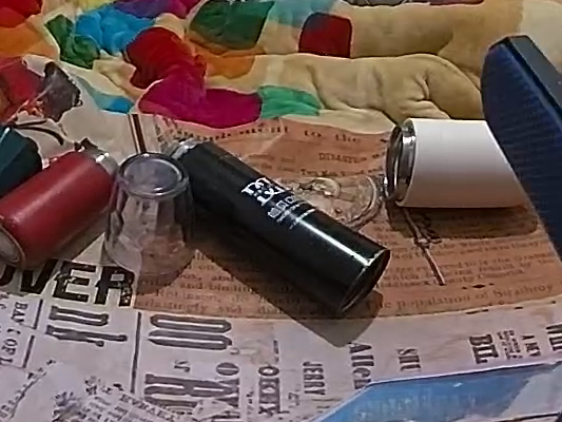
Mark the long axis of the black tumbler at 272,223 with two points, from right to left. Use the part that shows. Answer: 371,290 and 177,150
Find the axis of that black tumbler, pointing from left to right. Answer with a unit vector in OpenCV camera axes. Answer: (0.74, 0.56, -0.37)
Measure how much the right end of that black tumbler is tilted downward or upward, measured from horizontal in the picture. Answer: downward by 36°
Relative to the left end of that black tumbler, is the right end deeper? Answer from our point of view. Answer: no
